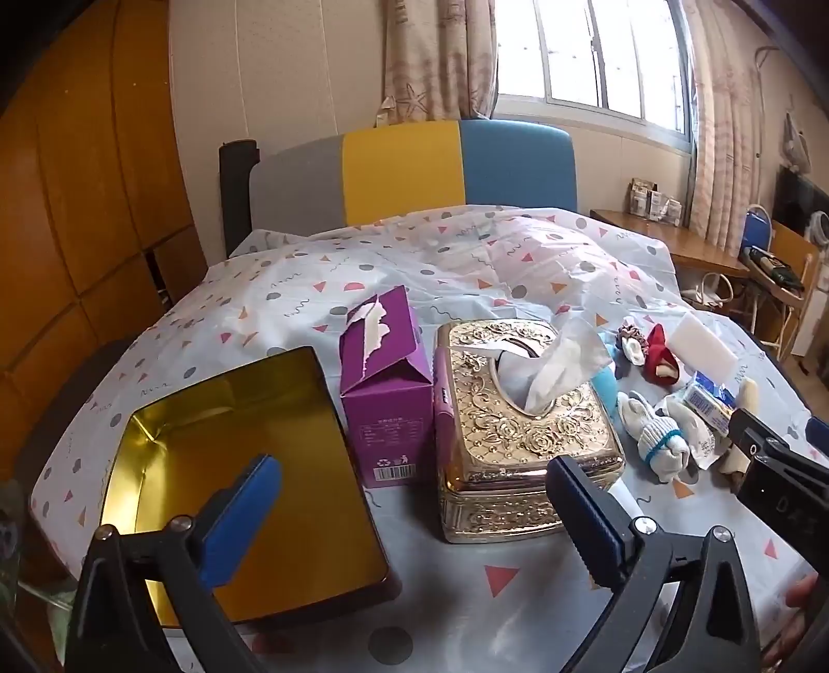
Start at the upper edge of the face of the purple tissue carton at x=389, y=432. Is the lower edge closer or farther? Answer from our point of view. Farther
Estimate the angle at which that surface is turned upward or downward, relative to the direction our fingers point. Downward by 21 degrees
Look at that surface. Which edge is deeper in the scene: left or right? The right edge
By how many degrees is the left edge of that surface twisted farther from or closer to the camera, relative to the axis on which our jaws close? Closer to the camera by 9 degrees
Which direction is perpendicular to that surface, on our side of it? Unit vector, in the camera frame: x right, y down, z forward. [0.16, 0.53, -0.83]
